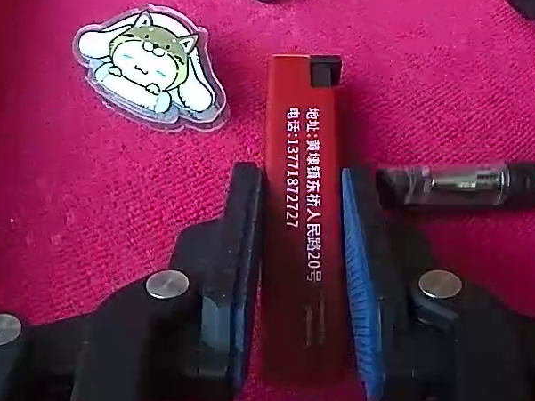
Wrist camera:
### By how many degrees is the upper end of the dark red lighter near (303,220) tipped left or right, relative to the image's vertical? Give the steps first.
Ends: upper (302,54); lower (302,384)
Result: 0 degrees.

